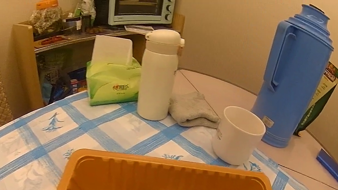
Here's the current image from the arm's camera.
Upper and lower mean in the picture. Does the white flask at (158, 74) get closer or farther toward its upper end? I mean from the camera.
Closer.

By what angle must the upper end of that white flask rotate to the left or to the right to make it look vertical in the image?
Turn it 9° left.

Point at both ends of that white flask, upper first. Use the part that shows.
(166, 28) and (151, 120)

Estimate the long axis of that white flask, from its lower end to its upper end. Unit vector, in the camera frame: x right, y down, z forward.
x=0.18, y=-0.89, z=-0.43

